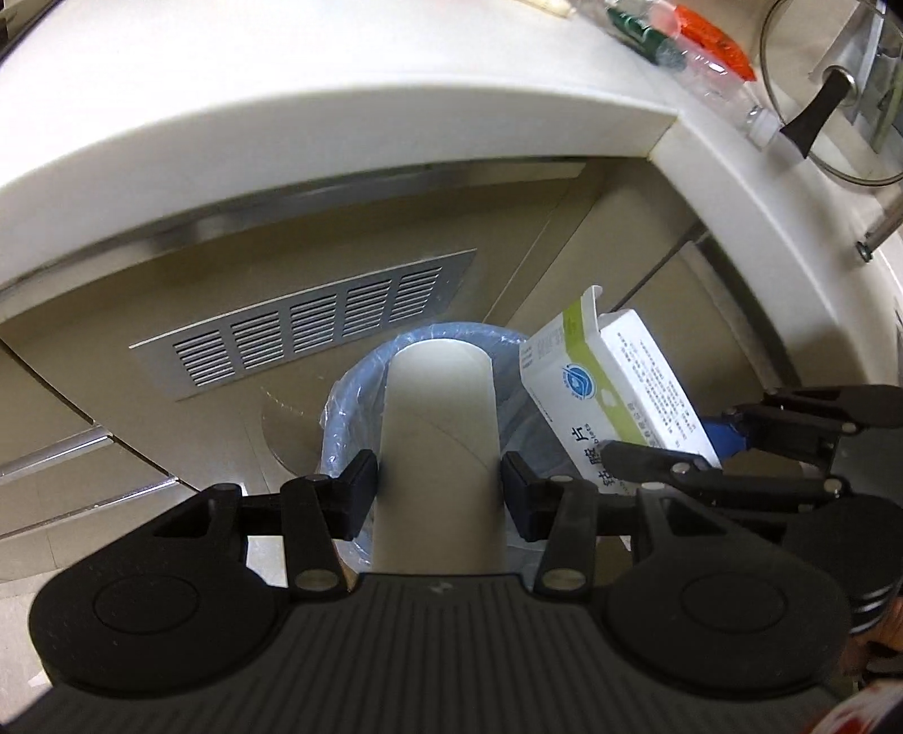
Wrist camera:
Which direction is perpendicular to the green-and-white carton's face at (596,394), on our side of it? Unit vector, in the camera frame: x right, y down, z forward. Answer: (-0.77, 0.40, -0.50)
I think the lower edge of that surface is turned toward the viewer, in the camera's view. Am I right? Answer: no
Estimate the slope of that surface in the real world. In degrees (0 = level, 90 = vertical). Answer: 87°
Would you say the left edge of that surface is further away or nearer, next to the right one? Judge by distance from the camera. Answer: further away
